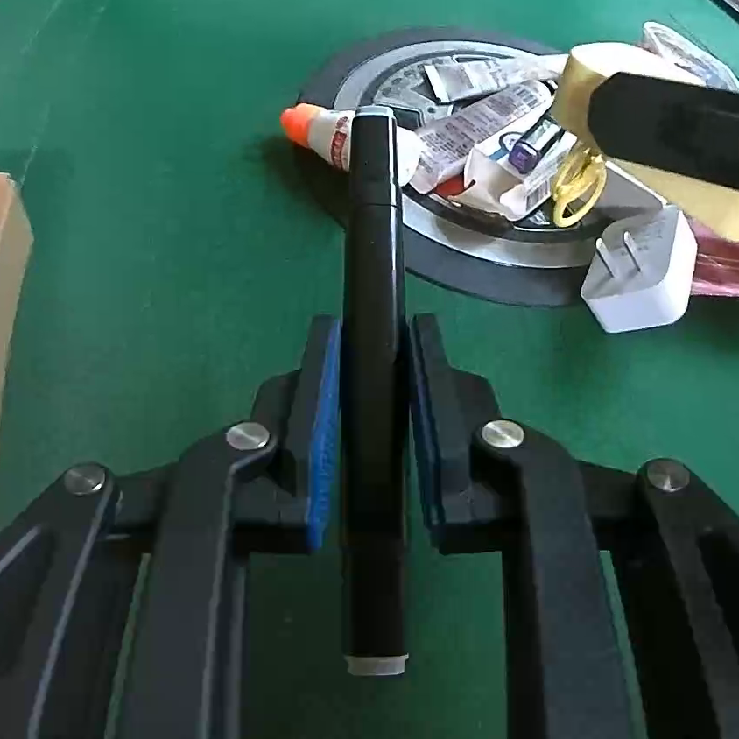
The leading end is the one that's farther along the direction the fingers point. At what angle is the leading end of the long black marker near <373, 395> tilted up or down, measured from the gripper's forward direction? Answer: 45° up
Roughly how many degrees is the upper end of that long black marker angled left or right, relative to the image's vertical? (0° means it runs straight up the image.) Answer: 0°
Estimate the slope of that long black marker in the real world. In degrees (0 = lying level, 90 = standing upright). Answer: 16°
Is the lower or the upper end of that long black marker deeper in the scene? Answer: Upper
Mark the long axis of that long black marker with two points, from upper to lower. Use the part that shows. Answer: <373, 108> and <374, 676>
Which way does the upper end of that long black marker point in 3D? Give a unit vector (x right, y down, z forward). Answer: (0.00, -0.98, 0.18)
